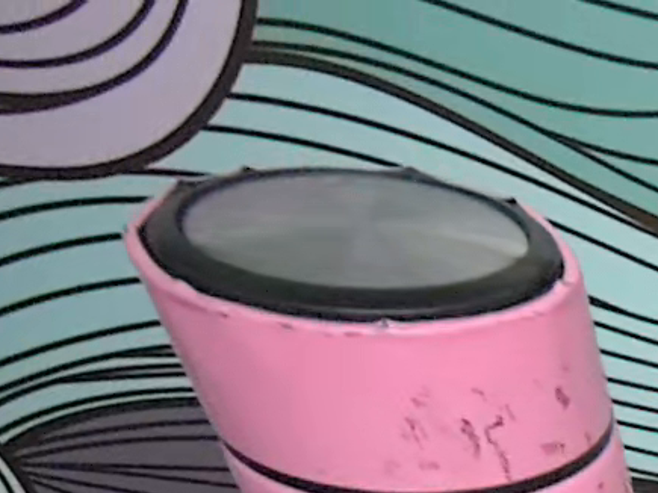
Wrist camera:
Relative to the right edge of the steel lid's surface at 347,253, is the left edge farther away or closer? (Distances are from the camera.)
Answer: Farther away.
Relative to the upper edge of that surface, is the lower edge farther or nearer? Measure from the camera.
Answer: Nearer.
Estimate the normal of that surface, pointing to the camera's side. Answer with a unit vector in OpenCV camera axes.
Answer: [-0.20, -0.90, -0.38]
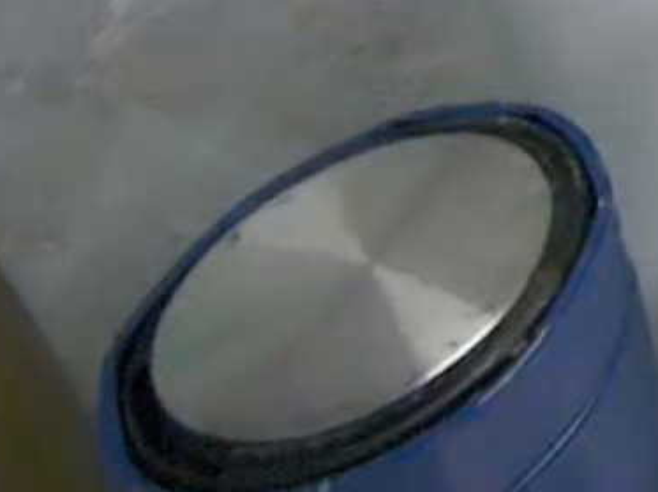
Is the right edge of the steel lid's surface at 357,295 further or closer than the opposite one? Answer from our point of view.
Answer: Closer.
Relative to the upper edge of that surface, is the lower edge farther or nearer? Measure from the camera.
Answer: Nearer.
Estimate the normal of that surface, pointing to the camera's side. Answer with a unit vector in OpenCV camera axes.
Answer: [-0.22, -0.55, -0.81]
